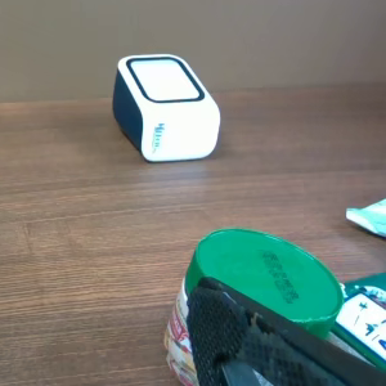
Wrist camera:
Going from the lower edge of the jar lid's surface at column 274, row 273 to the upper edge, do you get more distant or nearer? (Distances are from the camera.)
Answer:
more distant
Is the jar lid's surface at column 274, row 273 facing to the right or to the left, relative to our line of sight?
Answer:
right
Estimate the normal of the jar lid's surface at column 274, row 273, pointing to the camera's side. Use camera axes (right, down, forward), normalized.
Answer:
[0.23, -0.80, -0.56]
